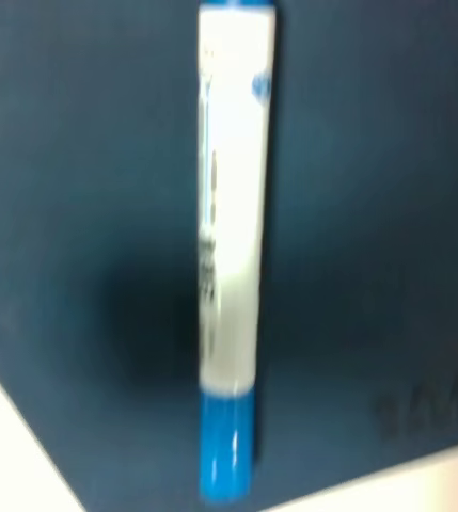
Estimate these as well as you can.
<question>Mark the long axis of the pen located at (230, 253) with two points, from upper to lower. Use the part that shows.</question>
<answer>(233, 0) and (226, 503)</answer>
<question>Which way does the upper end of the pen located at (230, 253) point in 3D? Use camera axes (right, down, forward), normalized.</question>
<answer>[0.01, -0.92, -0.38]</answer>
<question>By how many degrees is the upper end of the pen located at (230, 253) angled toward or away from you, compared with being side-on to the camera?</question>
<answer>toward by 26 degrees</answer>
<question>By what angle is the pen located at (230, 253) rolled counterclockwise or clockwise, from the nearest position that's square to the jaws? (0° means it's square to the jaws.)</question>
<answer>CW by 1 degree</answer>
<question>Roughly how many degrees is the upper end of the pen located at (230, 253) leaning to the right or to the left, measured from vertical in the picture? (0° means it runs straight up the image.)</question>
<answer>right by 1 degree</answer>
